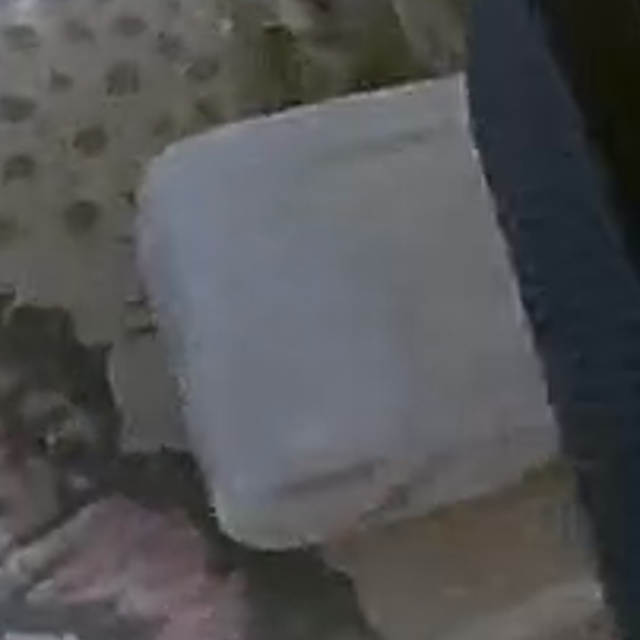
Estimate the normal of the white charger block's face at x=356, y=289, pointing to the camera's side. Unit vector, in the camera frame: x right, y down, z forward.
(0.07, -0.34, -0.94)

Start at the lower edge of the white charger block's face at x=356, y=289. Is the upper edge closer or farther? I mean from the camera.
farther

